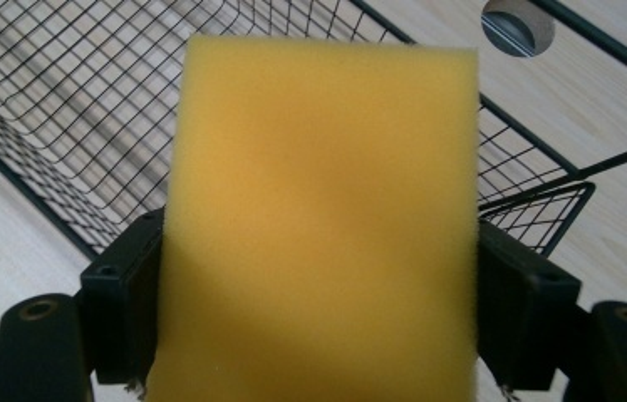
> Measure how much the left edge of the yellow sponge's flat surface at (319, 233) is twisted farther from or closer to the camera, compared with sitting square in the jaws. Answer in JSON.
{"direction": "farther", "degrees": 2}
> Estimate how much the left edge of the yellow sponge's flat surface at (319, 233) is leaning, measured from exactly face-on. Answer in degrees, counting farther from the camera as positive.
-6
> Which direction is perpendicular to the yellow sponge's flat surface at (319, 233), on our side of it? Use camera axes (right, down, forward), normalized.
x=0.09, y=-0.05, z=-1.00
